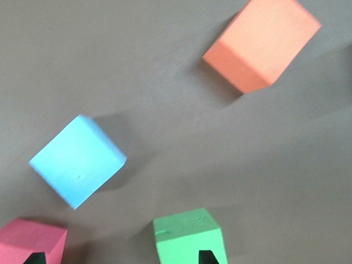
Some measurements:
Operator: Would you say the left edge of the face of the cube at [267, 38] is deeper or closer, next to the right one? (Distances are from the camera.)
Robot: Closer
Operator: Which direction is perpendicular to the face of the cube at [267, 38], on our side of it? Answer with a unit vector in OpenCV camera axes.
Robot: (0.12, 0.01, -0.99)
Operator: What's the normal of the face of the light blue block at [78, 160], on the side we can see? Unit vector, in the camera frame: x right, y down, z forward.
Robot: (0.14, 0.00, -0.99)
